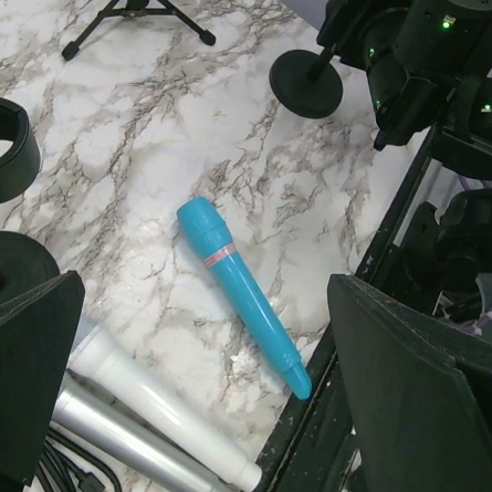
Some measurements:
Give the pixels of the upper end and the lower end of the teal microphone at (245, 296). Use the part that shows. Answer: (186, 202) and (308, 397)
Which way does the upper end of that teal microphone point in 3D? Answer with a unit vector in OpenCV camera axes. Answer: x=-0.53, y=-0.84, z=0.03
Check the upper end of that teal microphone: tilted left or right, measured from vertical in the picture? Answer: left
